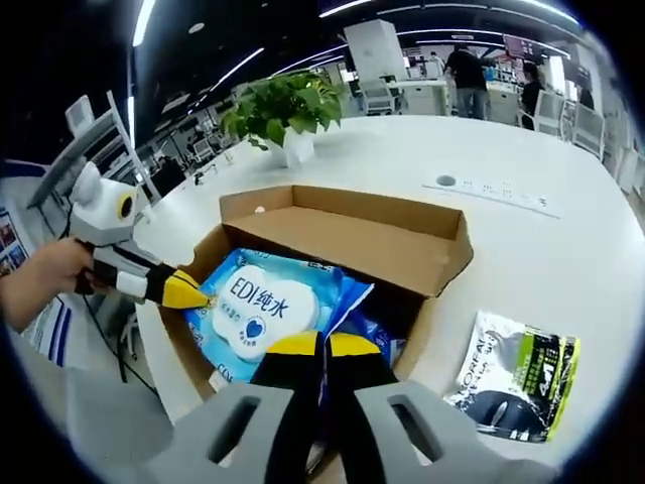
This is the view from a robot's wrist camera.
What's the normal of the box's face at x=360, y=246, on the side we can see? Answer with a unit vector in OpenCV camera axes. x=0.02, y=-0.94, z=-0.35
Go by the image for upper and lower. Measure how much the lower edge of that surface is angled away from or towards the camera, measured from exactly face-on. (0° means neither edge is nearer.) towards by 69 deg
